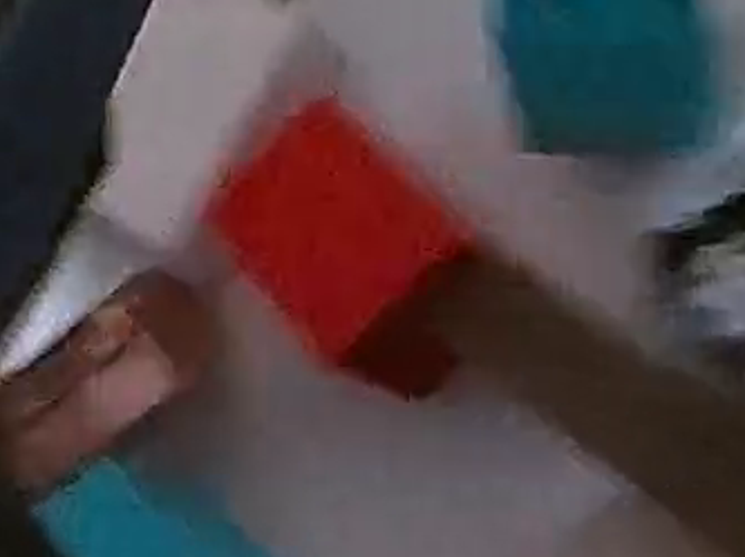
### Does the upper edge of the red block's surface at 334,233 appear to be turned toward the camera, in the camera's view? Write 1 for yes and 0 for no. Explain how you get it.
Normal (right, down, forward): (-0.53, -0.23, -0.81)
Result: 0

